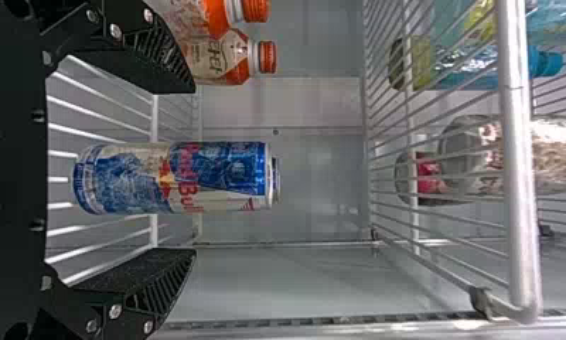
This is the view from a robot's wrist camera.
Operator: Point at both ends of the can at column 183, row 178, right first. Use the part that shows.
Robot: column 272, row 178 and column 72, row 178
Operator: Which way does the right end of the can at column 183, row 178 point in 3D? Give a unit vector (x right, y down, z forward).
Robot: x=1.00, y=0.00, z=-0.04
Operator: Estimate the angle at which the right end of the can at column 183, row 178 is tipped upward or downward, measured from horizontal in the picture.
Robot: 0°.
